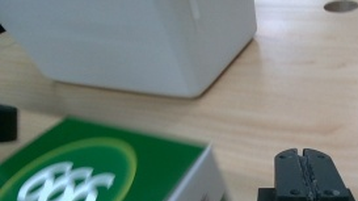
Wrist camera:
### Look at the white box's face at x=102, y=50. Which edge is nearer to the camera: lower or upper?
Upper.

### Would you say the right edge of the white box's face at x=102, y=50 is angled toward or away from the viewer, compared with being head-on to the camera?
Toward.

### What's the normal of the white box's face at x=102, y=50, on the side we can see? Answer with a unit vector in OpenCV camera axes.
[-0.53, 0.60, -0.60]

